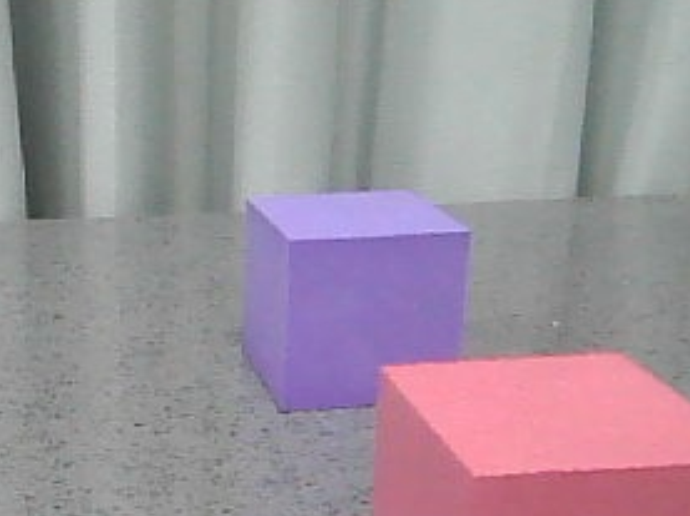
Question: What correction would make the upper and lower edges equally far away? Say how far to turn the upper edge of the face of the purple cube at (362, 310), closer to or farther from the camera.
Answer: Turn it farther from the camera by 20°

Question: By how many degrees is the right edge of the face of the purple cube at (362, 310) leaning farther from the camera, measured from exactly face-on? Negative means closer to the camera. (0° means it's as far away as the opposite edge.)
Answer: 18

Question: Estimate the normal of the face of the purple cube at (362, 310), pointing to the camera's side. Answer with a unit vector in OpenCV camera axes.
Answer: x=0.28, y=0.28, z=-0.92

